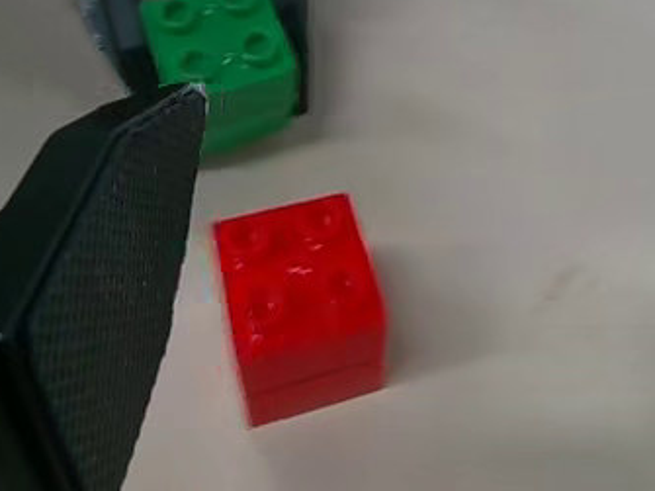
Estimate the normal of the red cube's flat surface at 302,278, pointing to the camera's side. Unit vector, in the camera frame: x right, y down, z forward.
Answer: (-0.03, -0.44, -0.90)
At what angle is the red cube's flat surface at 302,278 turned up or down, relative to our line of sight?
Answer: 24° up.
